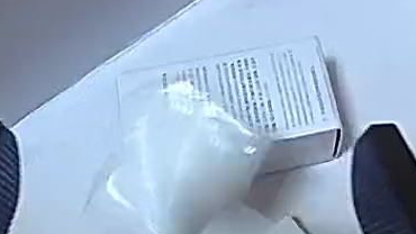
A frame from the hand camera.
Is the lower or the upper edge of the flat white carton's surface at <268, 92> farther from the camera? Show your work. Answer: Normal (right, down, forward): [-0.13, -0.35, -0.93]
Result: Upper
